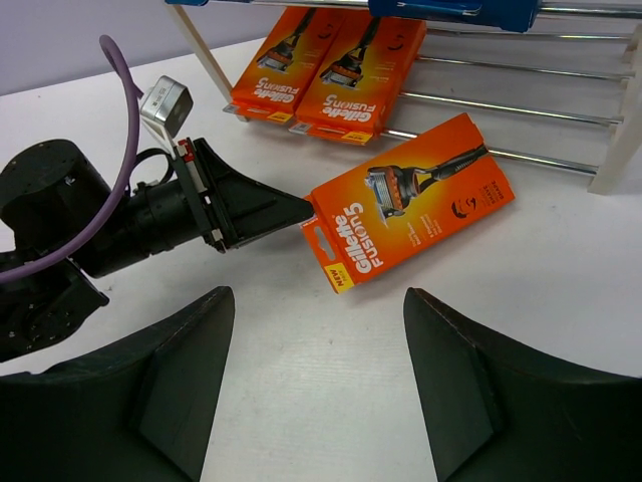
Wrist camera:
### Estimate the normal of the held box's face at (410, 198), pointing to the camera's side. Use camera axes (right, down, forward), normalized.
[0.07, -0.14, -0.99]

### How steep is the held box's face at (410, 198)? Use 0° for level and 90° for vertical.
26°

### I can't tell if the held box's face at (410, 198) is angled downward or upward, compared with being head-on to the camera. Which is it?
up

